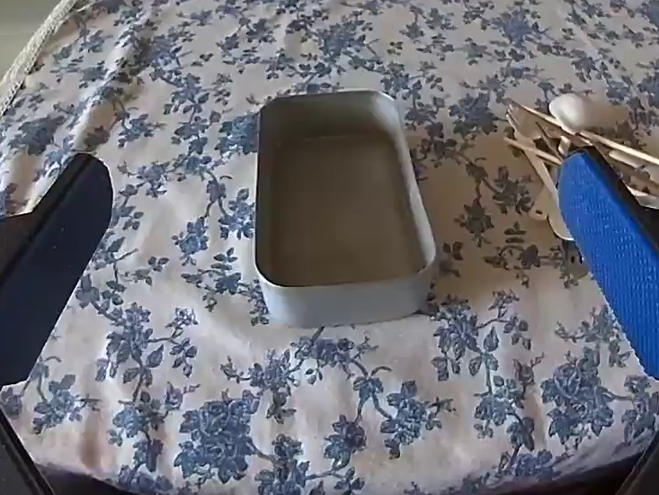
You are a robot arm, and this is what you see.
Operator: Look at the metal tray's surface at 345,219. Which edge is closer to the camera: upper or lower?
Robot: lower
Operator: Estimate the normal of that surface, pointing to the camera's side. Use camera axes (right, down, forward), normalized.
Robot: [-0.05, -0.59, -0.81]
